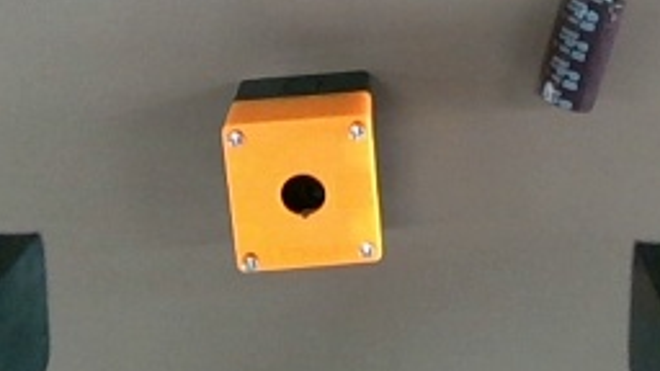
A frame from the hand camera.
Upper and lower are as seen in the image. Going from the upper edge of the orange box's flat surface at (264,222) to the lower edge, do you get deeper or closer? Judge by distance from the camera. deeper
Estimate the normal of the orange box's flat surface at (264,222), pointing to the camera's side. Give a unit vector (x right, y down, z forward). [-0.03, 0.44, -0.90]
